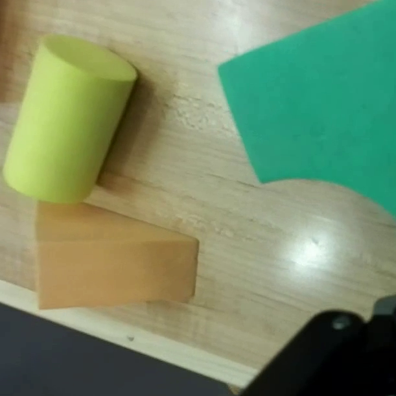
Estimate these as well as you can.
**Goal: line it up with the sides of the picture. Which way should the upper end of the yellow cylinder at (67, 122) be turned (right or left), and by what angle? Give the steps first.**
Ends: upper (91, 42); lower (44, 201)
Result: turn it 17° left

